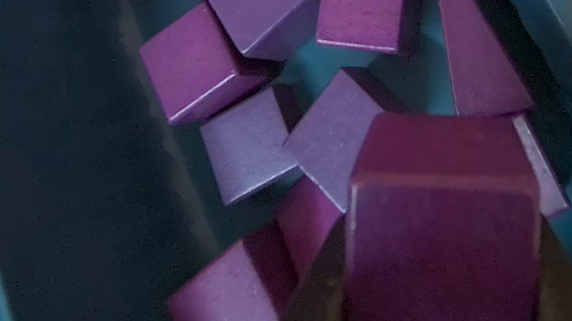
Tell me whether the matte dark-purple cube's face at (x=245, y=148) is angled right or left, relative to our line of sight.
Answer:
left
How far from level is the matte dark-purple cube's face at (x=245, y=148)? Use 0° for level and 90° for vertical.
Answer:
7 deg
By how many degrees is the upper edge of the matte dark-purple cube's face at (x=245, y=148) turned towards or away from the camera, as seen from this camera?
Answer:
2 deg away
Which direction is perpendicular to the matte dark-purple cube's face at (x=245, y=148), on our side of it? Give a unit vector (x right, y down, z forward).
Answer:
x=-0.45, y=0.00, z=-0.89
